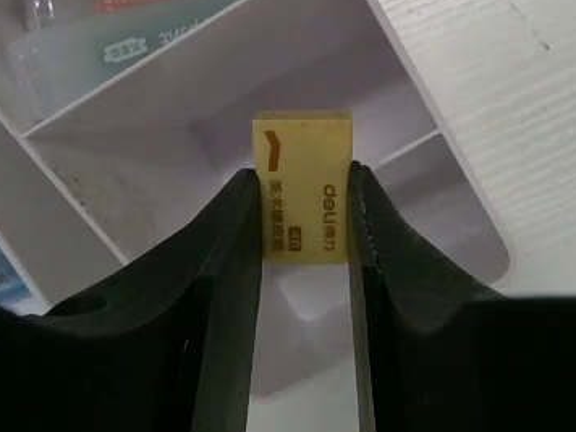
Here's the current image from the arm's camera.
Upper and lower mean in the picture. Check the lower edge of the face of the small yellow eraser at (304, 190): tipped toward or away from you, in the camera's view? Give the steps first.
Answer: Normal (right, down, forward): [0.00, 0.33, -0.95]
Result: away from me
